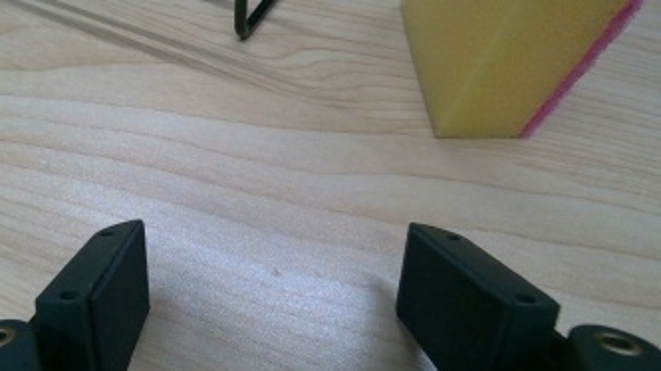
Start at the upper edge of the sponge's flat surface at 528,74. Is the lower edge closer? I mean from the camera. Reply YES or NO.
NO

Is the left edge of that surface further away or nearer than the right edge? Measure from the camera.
Nearer.

